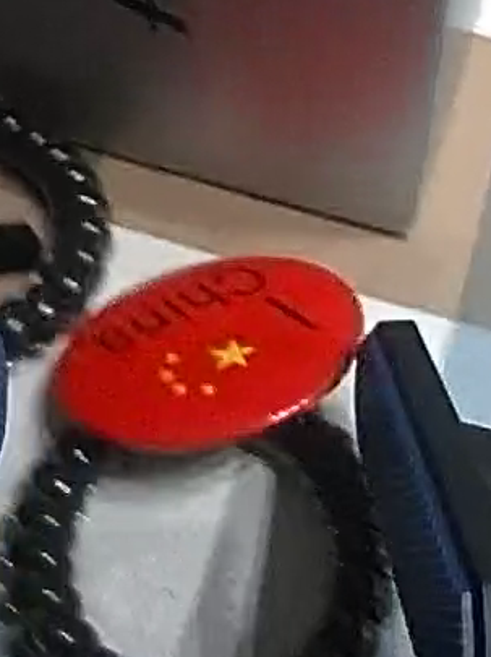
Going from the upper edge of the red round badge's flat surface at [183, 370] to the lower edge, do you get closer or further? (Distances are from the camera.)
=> closer
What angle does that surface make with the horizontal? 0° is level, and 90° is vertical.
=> 18 deg
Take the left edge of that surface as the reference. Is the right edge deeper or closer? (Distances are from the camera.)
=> closer
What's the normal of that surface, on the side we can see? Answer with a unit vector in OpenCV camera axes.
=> x=-0.31, y=-0.58, z=-0.76
